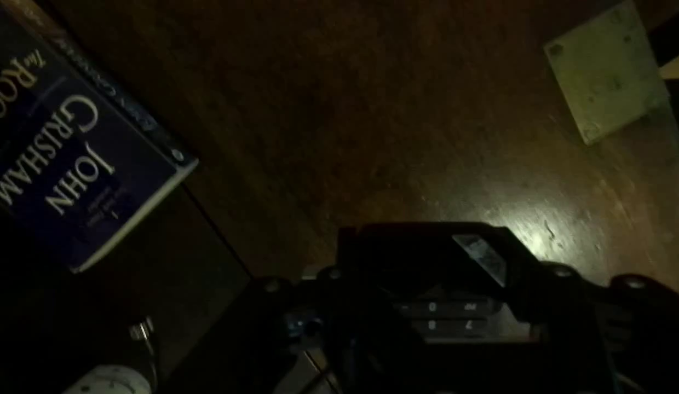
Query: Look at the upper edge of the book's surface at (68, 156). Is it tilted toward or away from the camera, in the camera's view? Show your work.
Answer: Normal (right, down, forward): [-0.03, 0.27, -0.96]
Result: toward
